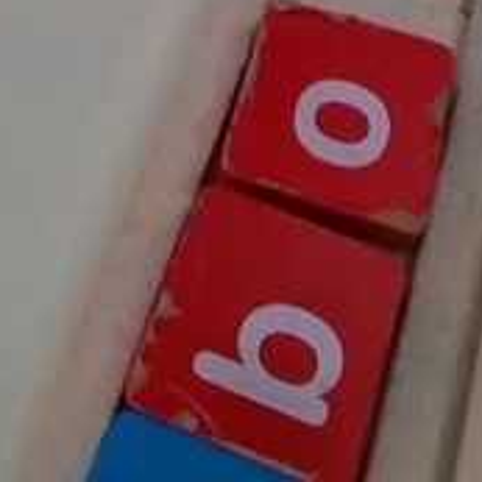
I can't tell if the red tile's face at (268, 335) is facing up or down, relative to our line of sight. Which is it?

Up

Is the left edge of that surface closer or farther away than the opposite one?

Closer

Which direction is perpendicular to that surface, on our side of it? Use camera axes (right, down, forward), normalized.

[0.13, -0.28, -0.95]

